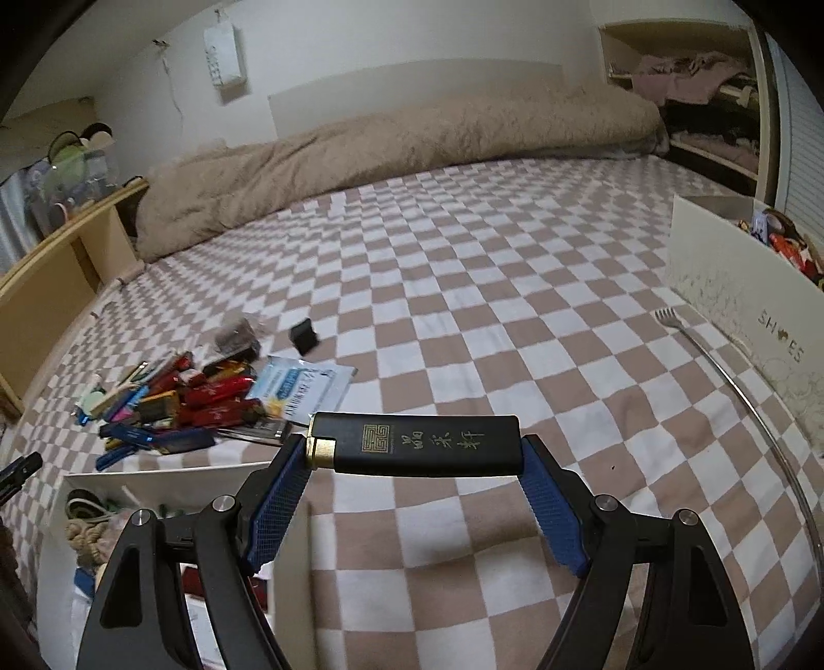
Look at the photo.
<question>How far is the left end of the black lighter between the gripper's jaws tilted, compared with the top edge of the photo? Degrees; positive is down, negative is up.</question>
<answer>-3</answer>
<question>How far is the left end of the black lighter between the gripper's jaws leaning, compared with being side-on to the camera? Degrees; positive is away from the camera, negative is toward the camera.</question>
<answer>0</answer>
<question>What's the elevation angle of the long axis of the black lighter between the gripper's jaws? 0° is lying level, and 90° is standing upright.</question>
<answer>11 degrees.</answer>
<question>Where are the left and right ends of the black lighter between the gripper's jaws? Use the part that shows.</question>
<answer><305, 438> and <523, 449></answer>
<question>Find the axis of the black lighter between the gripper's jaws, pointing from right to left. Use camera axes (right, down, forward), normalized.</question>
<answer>x=-1.00, y=-0.04, z=0.03</answer>
